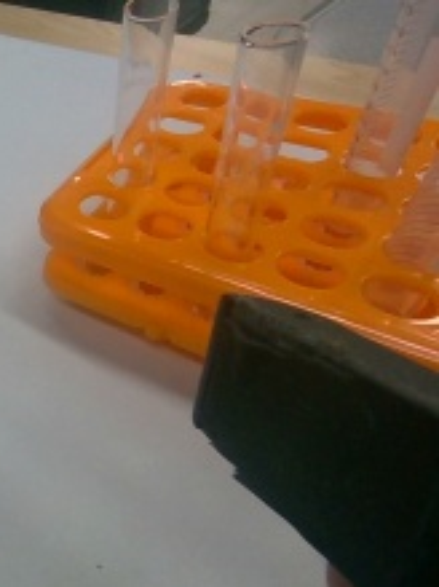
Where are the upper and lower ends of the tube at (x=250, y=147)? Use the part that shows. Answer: (x=282, y=22) and (x=222, y=257)
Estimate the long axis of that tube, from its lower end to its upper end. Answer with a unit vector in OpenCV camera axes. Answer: x=0.15, y=-0.69, z=-0.71
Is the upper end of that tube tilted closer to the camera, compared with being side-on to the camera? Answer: Yes.
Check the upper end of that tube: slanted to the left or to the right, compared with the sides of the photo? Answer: Right.
